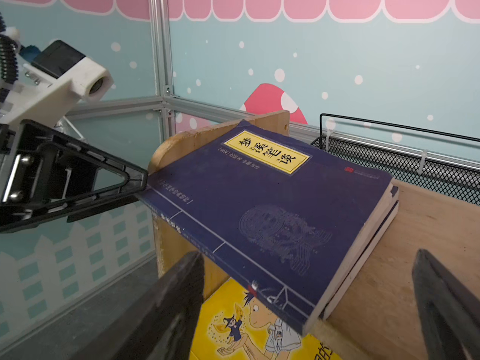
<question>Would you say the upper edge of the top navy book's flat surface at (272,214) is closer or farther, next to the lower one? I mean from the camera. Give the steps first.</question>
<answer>Normal (right, down, forward): (-0.14, -0.82, -0.56)
Result: farther</answer>
